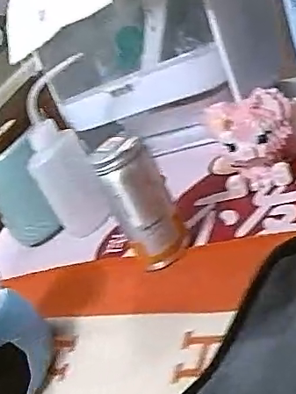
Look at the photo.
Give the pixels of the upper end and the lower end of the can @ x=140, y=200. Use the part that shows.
x=113, y=136 and x=170, y=263
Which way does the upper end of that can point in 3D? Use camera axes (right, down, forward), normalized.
x=-0.43, y=-0.83, z=-0.34
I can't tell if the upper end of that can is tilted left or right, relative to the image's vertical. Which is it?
left
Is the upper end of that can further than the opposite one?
no
